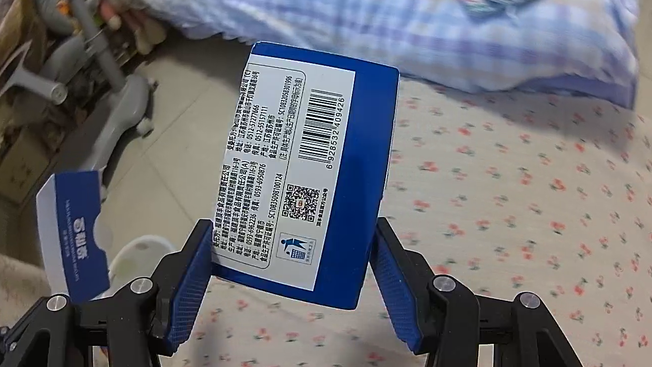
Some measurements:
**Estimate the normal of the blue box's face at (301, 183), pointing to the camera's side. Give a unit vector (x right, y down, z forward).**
[-0.02, 0.03, -1.00]

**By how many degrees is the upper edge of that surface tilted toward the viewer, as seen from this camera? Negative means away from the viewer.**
2

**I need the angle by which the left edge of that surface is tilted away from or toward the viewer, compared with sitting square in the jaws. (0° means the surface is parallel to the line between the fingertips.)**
Away by 8 degrees.

